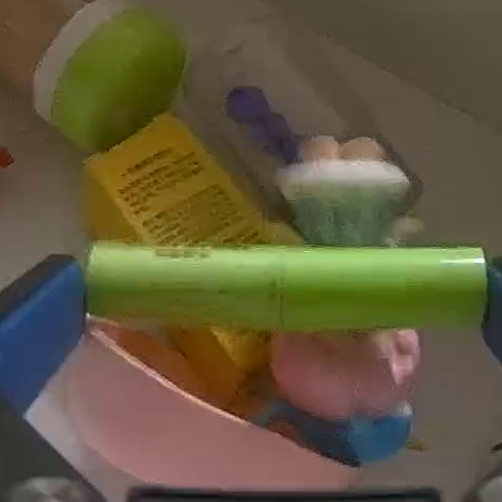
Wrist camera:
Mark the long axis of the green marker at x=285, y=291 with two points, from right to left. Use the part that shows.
x=486, y=288 and x=85, y=285
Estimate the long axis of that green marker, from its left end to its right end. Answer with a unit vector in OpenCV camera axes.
[1.00, 0.01, -0.08]
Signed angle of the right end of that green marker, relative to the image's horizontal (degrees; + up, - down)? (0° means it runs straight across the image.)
0
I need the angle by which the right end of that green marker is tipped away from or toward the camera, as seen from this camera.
2 deg toward the camera.
